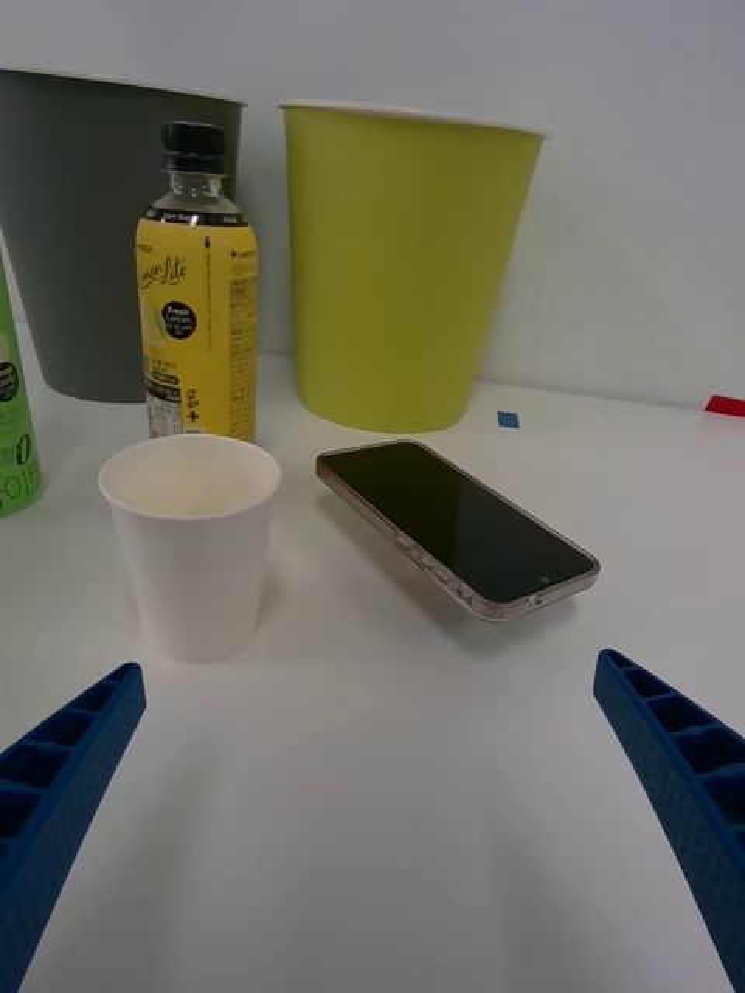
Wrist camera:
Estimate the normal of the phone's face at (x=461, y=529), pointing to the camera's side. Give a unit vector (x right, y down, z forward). x=0.11, y=-0.87, z=-0.49
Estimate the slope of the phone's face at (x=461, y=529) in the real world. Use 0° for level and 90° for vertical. 0 degrees
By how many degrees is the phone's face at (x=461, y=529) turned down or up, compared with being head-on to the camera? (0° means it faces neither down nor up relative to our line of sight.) 59 degrees up
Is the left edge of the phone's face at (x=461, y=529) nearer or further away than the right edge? nearer
